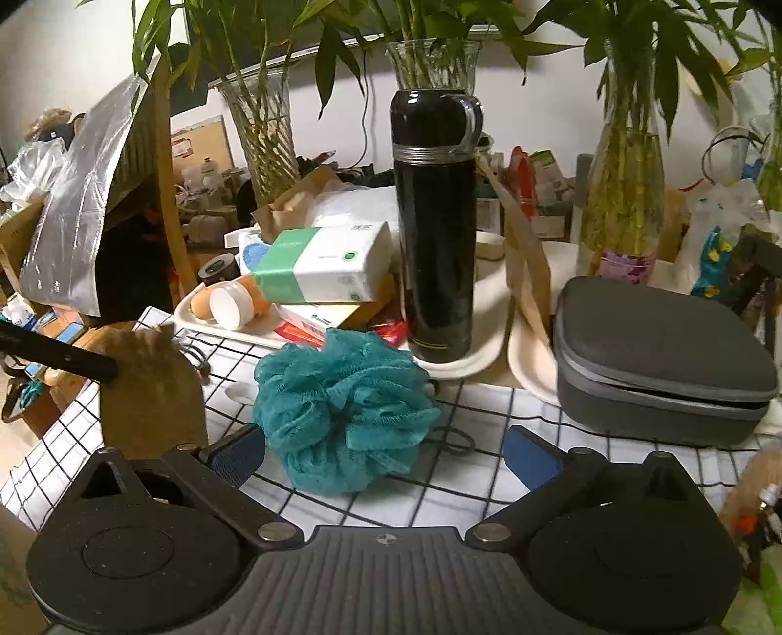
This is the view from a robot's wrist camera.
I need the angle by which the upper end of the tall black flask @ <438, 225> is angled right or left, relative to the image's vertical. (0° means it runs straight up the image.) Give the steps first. Ends: upper <433, 89>; lower <438, 363>
Result: 1 degree left.
